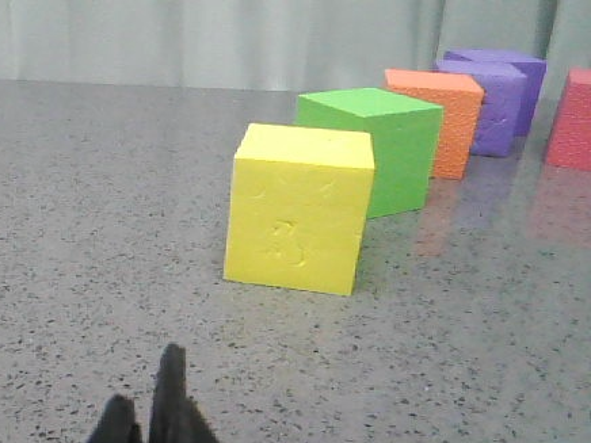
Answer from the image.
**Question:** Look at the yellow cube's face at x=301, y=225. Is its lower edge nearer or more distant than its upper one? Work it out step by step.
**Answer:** Normal (right, down, forward): (-0.06, 0.36, -0.93)
Result: more distant

